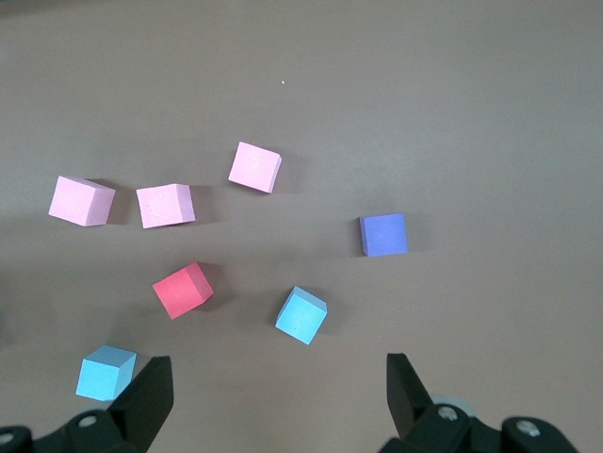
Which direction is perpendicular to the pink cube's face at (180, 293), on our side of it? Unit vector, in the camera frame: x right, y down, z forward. x=-0.04, y=0.06, z=-1.00
